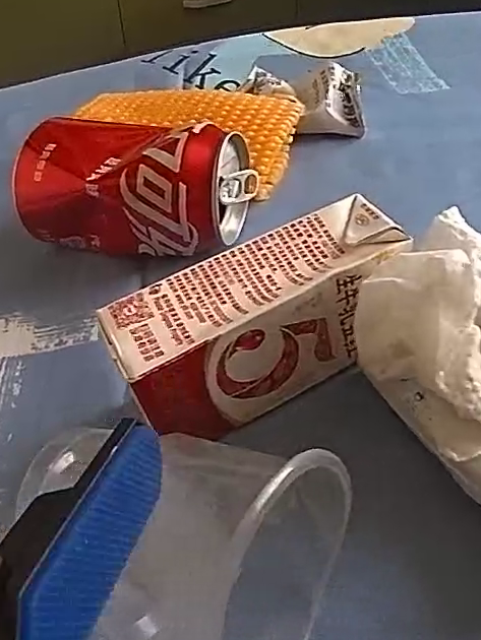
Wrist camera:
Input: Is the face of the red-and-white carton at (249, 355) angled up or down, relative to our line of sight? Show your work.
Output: Normal (right, down, forward): x=0.47, y=0.57, z=-0.68
Result: Down
